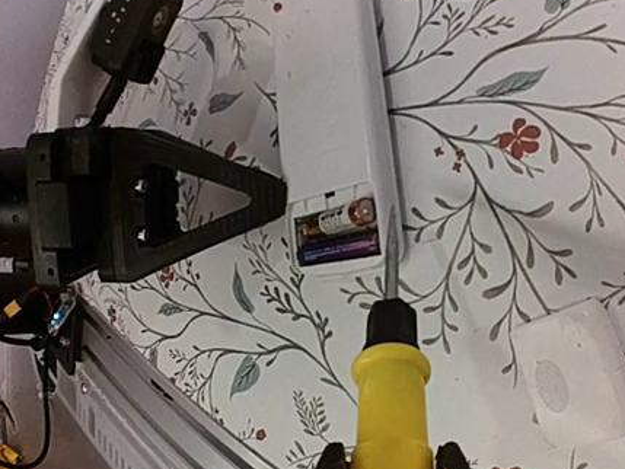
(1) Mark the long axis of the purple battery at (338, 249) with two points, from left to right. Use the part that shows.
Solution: (298, 256) and (379, 242)
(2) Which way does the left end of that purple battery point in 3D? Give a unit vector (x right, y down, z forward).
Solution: x=-0.76, y=0.15, z=0.63
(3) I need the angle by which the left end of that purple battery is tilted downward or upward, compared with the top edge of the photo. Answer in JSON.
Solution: {"direction": "down", "degrees": 10}
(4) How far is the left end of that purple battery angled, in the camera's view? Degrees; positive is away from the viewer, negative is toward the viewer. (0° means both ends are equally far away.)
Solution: 37
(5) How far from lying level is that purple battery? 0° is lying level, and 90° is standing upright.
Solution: 2 deg.
